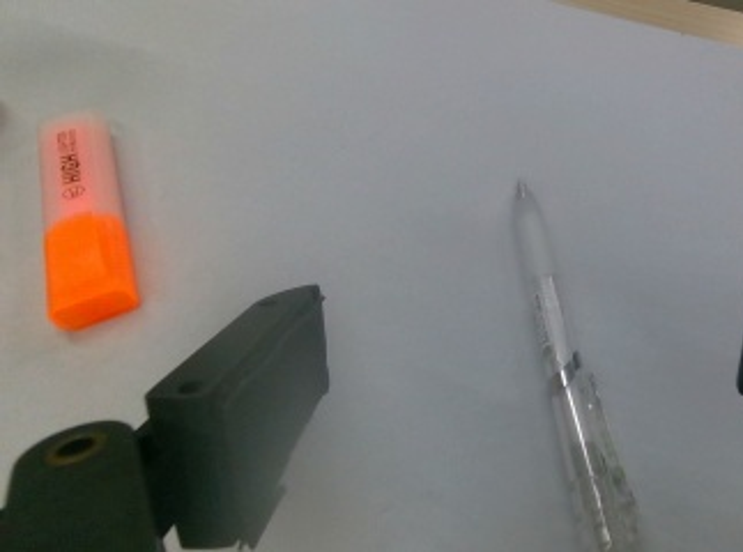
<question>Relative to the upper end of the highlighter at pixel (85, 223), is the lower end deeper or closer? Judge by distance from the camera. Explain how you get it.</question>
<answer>Ends: lower (99, 327); upper (70, 114)
Axis, upper to lower (right, down, forward): (0.38, 0.69, -0.62)
Result: Closer</answer>
